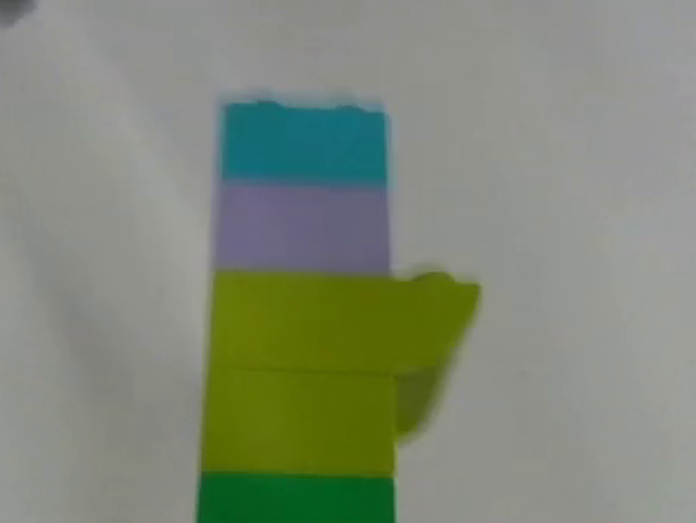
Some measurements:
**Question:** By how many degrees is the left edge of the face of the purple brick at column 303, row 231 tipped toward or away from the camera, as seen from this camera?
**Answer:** toward by 2 deg

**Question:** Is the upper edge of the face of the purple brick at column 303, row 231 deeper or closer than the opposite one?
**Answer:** deeper

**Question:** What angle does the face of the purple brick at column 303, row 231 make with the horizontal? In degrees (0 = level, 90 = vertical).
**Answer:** 5 deg

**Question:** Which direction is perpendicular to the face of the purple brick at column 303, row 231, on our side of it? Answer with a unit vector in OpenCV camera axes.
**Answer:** (0.06, -0.60, -0.79)

